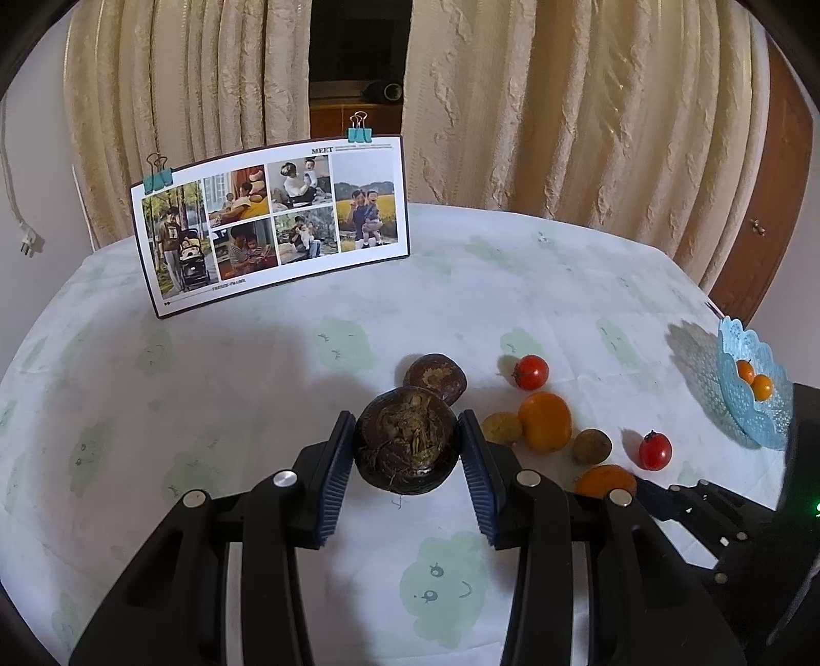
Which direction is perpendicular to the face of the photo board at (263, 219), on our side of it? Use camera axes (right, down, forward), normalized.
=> [0.45, 0.38, -0.81]
